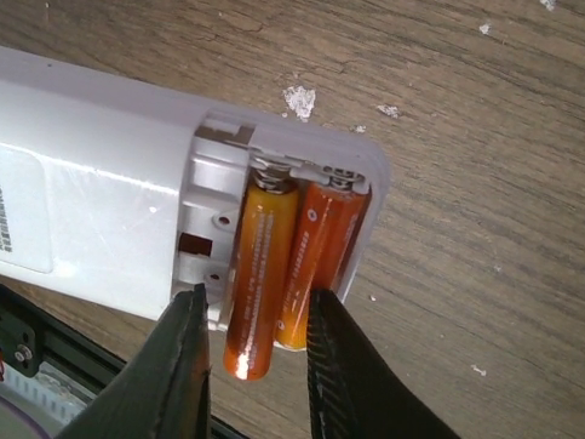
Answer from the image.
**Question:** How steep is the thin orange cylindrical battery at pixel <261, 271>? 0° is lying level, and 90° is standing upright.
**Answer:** 4°.

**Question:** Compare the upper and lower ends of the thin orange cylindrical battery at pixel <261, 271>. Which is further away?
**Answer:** Lower.

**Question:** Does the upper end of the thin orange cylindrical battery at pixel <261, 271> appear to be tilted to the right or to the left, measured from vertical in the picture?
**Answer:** Right.

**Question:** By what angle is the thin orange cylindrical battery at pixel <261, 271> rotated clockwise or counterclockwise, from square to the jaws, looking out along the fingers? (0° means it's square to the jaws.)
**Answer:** CW by 8°.

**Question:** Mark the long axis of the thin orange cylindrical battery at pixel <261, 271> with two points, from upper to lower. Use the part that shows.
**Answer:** <277, 173> and <244, 379>

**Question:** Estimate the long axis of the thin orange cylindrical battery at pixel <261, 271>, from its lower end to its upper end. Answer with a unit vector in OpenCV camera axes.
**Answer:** x=0.16, y=-0.86, z=-0.48

